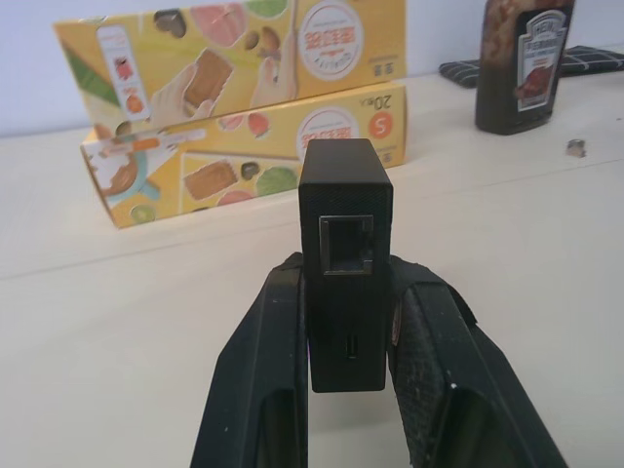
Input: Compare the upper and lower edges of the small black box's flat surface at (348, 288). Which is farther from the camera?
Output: lower
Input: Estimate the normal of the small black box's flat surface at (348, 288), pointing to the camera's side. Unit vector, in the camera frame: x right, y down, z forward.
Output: (-0.03, 0.30, -0.95)
